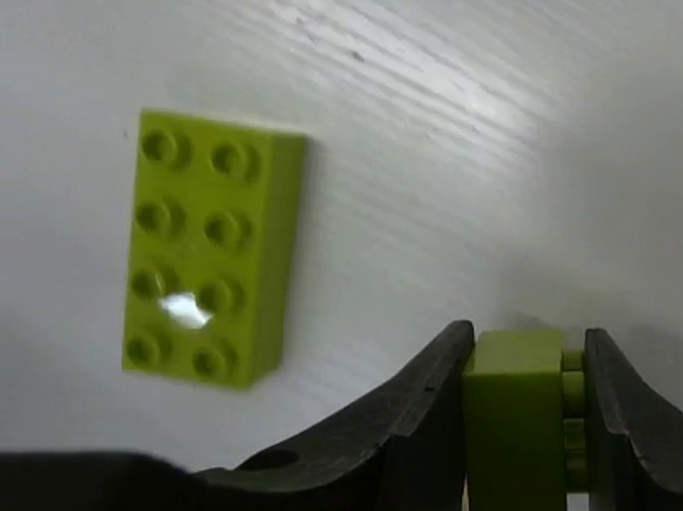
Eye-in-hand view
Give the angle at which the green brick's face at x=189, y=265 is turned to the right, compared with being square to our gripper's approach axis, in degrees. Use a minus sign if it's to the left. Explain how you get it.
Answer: Normal (right, down, forward): [-0.32, 0.18, -0.93]
Fingers: [0.20, -0.76, 0.61]
Result: -1
